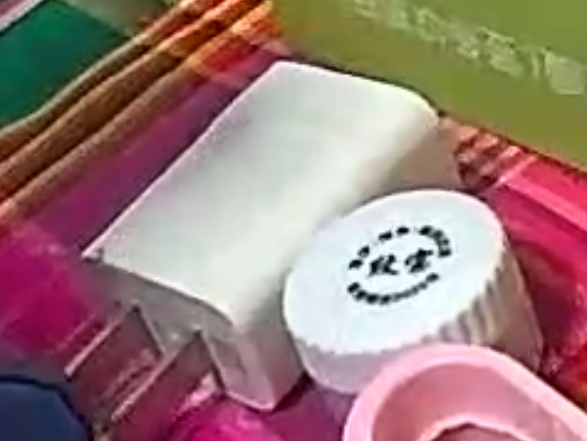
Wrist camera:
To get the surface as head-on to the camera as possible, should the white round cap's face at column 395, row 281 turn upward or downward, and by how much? Turn it 49 deg downward.
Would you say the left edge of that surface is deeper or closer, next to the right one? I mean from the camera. Deeper.
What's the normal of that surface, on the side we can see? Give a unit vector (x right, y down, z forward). x=-0.35, y=-0.74, z=-0.58
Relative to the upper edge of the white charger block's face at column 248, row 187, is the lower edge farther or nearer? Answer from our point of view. Nearer.
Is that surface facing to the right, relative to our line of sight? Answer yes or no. No.
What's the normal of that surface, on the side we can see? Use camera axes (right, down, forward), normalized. x=-0.34, y=-0.73, z=-0.60
